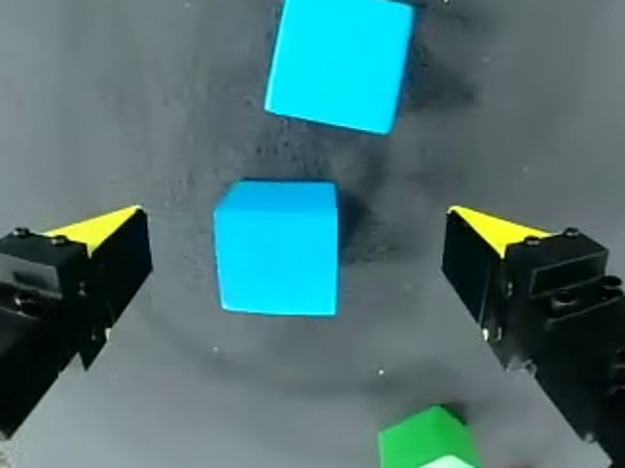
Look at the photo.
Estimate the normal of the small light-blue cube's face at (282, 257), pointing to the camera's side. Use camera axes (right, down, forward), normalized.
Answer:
x=-0.06, y=0.31, z=-0.95
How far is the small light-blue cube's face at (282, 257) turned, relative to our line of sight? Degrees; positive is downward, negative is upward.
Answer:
22
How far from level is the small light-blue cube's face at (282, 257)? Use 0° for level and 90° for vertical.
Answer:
5 degrees.
